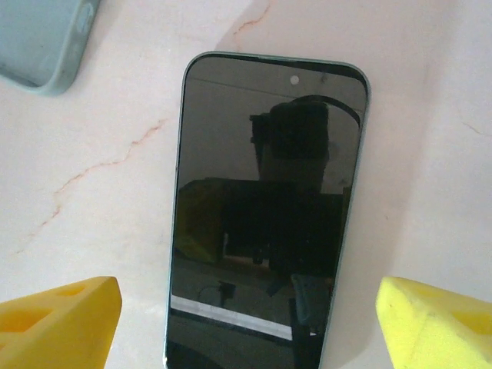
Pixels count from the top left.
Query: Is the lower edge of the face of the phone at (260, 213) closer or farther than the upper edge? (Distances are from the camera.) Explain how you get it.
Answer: Normal (right, down, forward): x=-0.13, y=0.19, z=-0.97
Result: farther
